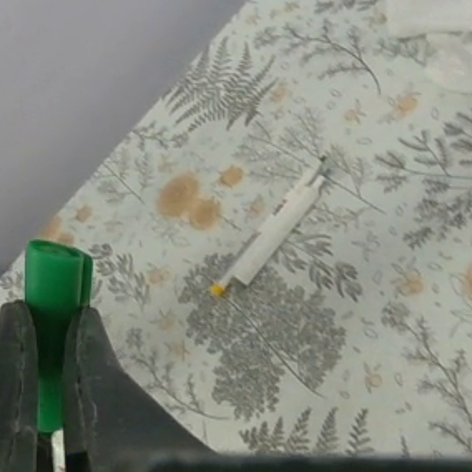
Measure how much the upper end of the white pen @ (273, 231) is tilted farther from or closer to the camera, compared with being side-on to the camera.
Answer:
4° farther from the camera.
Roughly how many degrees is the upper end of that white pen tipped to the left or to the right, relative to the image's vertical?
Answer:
40° to the right.
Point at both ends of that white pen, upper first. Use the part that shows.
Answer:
(331, 162) and (218, 298)
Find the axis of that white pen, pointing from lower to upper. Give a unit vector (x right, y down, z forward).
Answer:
(0.63, -0.78, 0.03)
